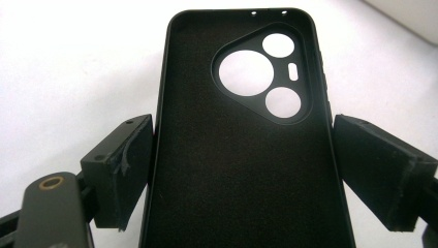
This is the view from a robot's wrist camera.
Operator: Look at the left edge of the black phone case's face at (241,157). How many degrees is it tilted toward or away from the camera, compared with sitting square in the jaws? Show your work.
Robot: Normal (right, down, forward): (-0.02, -0.36, -0.93)
Line between the fingertips: (1.00, 0.00, 0.00)
Result: Away by 1 deg.
